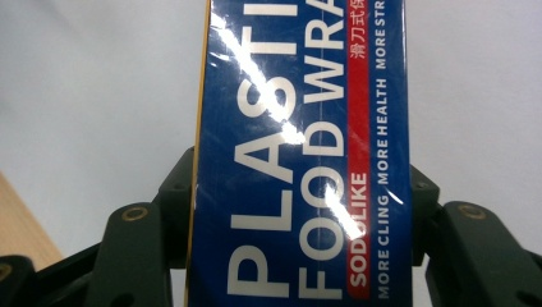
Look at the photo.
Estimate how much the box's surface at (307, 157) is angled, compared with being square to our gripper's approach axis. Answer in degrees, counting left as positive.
3
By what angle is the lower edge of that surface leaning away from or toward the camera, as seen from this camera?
toward the camera by 8°
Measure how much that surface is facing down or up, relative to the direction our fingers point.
up by 27°
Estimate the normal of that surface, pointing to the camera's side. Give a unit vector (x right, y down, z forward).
[-0.04, -0.15, -0.99]
